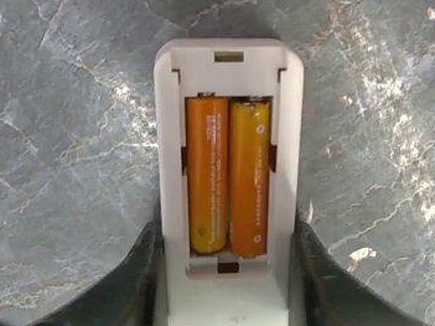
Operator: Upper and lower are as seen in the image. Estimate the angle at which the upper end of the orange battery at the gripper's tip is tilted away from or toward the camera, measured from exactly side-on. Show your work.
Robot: Ends: upper 209,97; lower 206,253
Axis, lower to upper (right, down, forward): [0.02, -0.93, -0.36]
Result: 23 deg toward.
